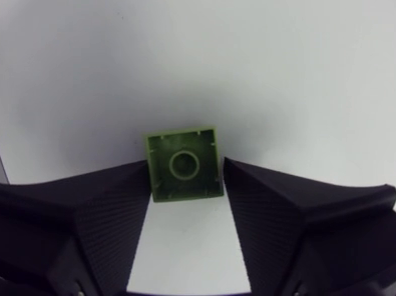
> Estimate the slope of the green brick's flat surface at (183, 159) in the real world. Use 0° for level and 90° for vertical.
3°
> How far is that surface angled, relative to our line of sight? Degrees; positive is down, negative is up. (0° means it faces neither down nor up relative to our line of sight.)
8
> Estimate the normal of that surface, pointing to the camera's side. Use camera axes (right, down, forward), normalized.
x=0.03, y=0.08, z=-1.00
